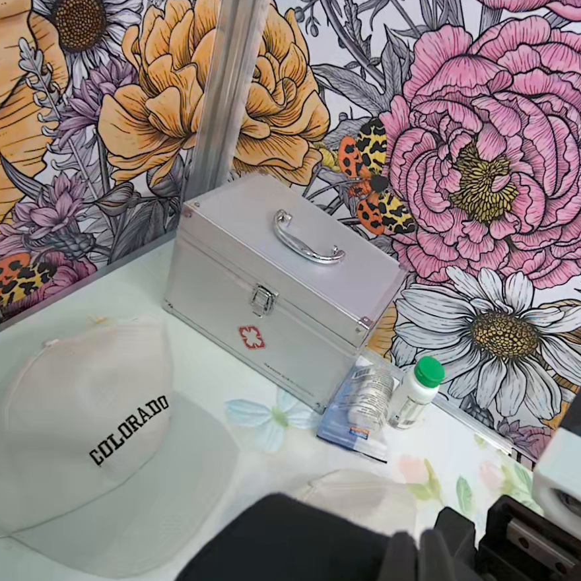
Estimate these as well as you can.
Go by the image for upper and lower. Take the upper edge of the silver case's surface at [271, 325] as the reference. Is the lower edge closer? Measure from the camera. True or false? false
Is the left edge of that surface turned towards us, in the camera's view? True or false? false
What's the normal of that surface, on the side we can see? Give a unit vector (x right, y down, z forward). x=-0.49, y=0.45, z=-0.74
